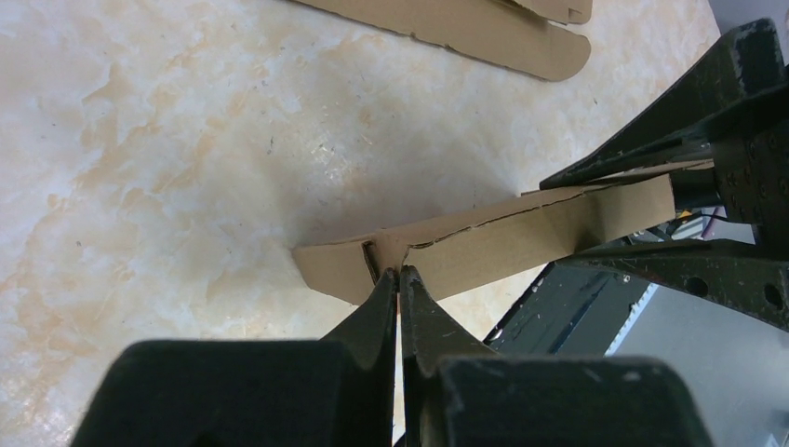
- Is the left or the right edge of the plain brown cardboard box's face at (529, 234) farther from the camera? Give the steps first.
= Normal (right, down, forward): x=0.41, y=0.15, z=-0.90
Result: right
